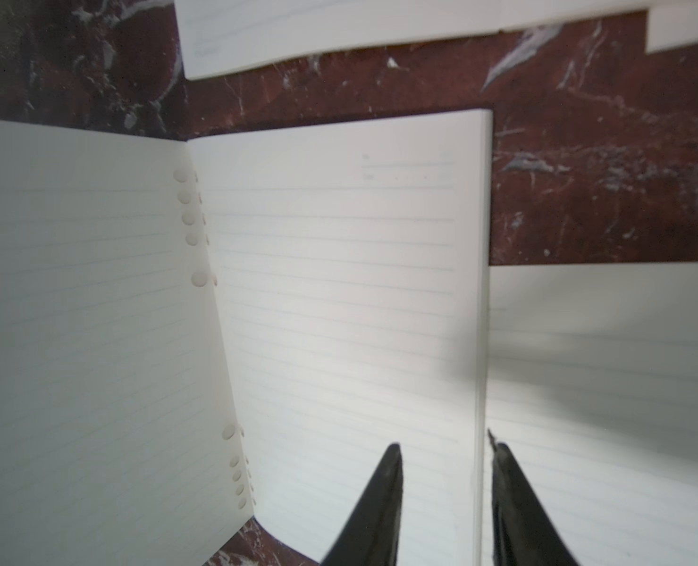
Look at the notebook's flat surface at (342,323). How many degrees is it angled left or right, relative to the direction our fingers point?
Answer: 23 deg left
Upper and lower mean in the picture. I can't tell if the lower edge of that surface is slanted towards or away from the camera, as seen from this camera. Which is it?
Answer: Away from the camera
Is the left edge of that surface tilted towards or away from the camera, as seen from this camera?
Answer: Away from the camera
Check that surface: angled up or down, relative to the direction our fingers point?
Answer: Up
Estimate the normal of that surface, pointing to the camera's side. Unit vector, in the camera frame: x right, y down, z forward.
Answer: x=-0.64, y=0.23, z=-0.74
